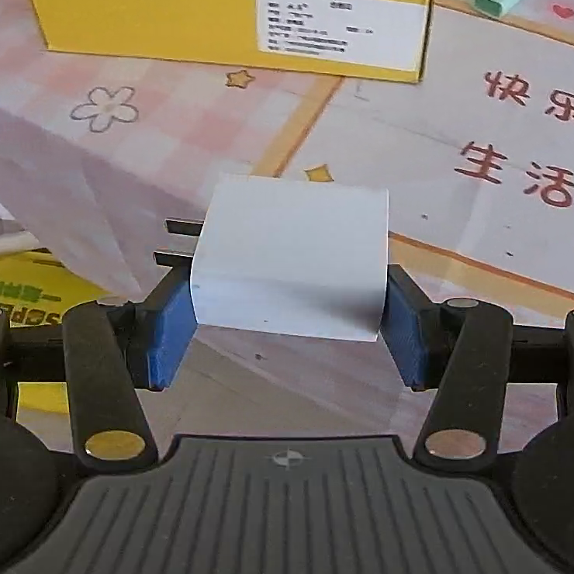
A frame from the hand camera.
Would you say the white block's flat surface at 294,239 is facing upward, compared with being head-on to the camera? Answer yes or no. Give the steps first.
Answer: Normal (right, down, forward): [0.03, -0.58, -0.81]
Result: yes
